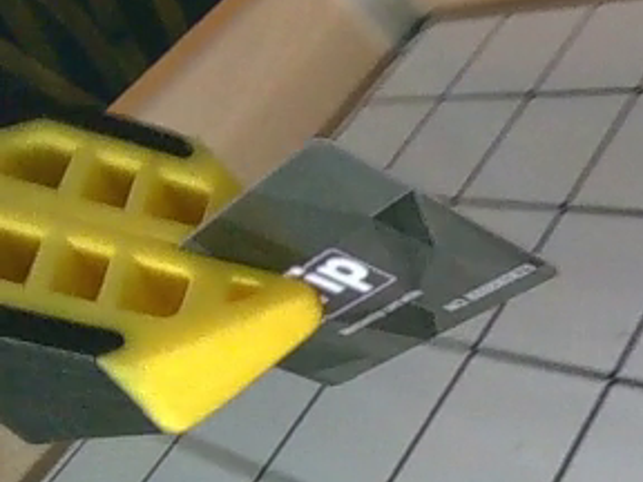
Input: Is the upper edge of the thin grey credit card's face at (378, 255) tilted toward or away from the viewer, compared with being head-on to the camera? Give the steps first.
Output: Normal (right, down, forward): x=-0.18, y=0.81, z=-0.56
Result: Toward.
